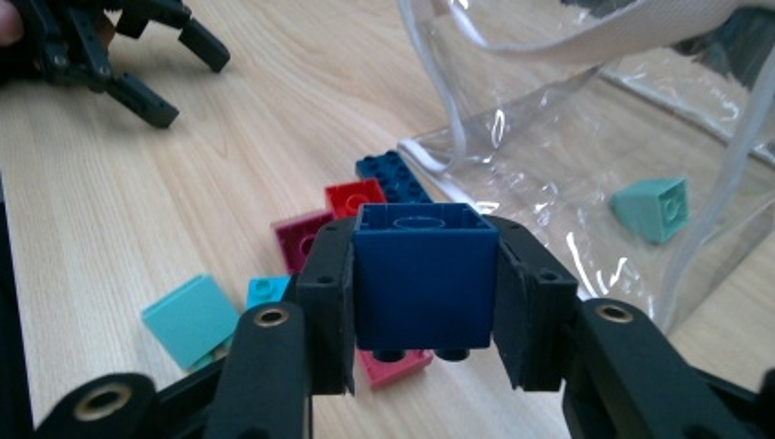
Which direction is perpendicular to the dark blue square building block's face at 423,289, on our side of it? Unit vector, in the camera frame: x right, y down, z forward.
[-0.01, 0.20, -0.98]
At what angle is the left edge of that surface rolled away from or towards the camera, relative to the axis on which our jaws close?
1° away.
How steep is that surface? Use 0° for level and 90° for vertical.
52°.
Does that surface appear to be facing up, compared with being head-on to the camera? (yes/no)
No.
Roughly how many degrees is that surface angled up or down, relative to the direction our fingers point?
7° up.
